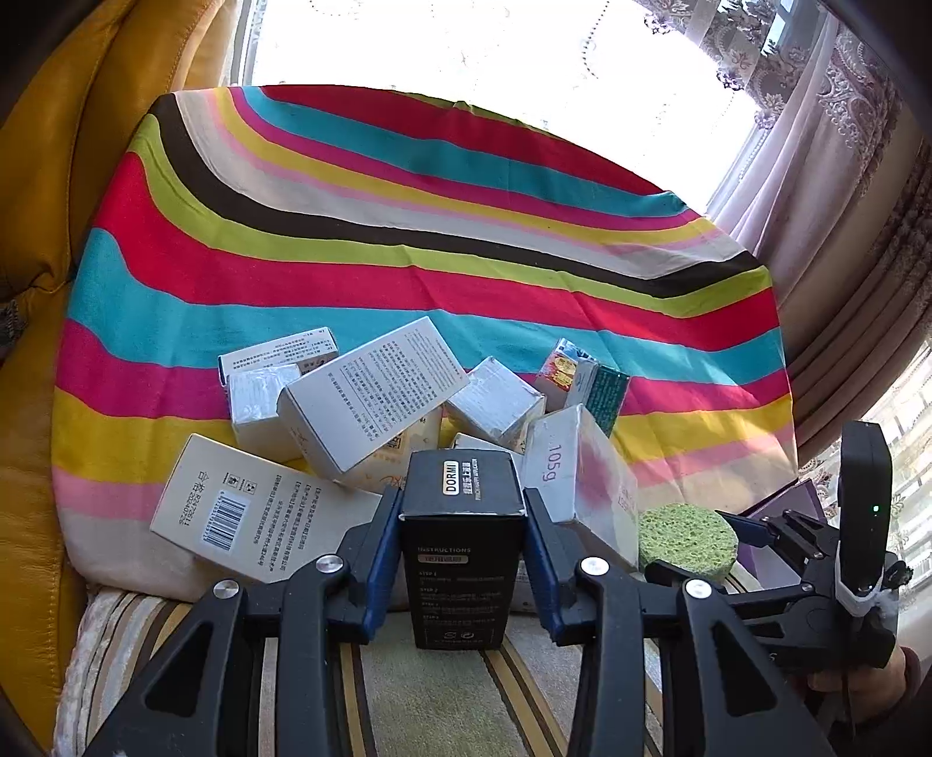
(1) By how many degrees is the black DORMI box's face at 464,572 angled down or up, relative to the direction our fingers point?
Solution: 4 degrees down
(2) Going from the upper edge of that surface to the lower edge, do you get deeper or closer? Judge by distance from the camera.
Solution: Deeper
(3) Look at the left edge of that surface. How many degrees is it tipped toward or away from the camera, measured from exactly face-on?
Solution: 3 degrees toward
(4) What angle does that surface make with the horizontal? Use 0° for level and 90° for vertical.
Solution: 57 degrees
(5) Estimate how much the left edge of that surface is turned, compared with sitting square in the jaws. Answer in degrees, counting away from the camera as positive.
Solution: -1
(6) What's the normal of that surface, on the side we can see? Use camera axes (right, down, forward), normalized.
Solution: [0.04, 0.26, -0.96]
